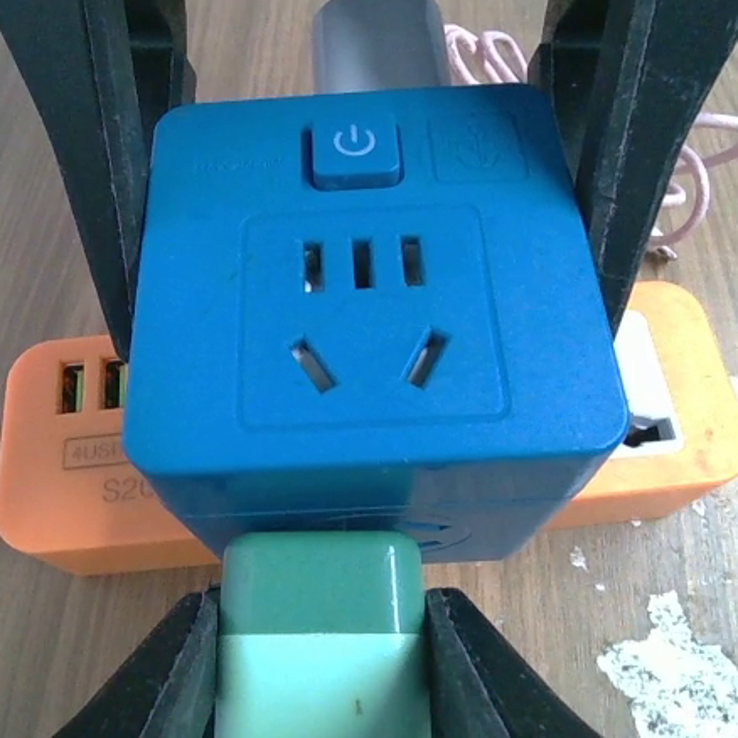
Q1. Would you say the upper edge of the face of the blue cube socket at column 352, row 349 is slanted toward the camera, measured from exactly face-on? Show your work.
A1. Normal (right, down, forward): x=0.00, y=-0.46, z=-0.89
Result: No

